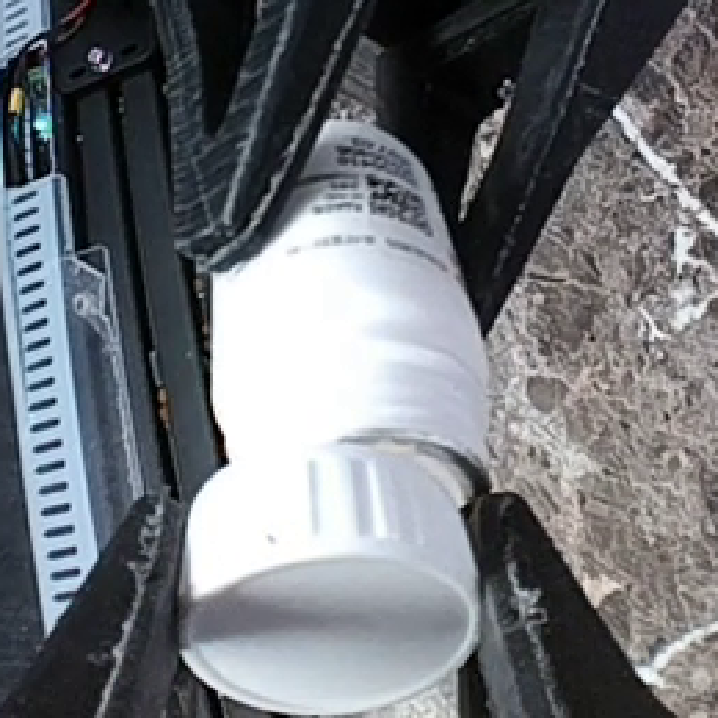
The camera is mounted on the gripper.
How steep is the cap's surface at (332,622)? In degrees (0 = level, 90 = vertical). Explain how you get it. Normal (right, down, forward): x=0.08, y=0.65, z=-0.76
Up: x=-0.33, y=-0.19, z=-0.93
Result: 56 degrees
